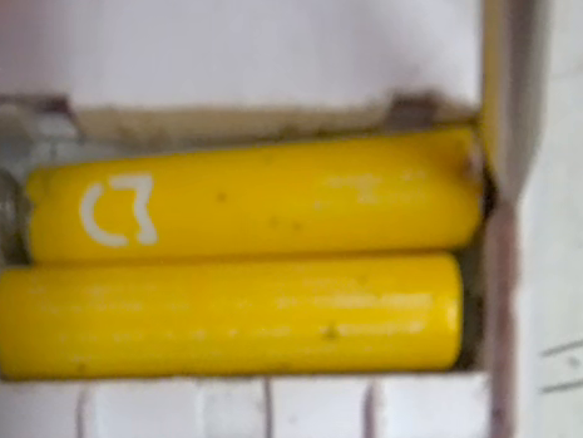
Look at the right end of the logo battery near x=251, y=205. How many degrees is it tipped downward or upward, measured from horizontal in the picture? up by 4°
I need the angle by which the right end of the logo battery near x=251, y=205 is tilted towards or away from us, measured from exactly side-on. towards by 2°
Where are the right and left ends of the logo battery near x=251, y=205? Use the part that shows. x=482, y=188 and x=23, y=221
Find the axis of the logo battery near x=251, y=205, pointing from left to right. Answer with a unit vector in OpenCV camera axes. x=1.00, y=-0.06, z=0.01
